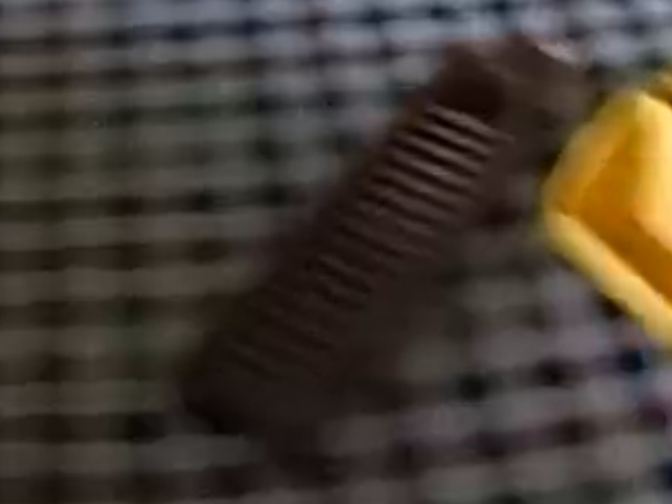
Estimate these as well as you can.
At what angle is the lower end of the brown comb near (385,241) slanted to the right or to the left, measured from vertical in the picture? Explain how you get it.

Ends: lower (229,441); upper (537,38)
Result: left by 37°

